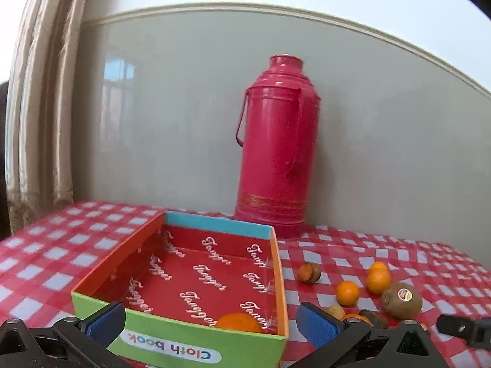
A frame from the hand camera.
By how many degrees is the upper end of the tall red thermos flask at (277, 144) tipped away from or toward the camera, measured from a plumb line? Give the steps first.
Ends: upper (286, 54); lower (264, 235)
Axis, lower to upper (right, down, forward): x=0.12, y=-0.98, z=-0.17
Up: x=0.12, y=-0.98, z=-0.17
Result: 0°.

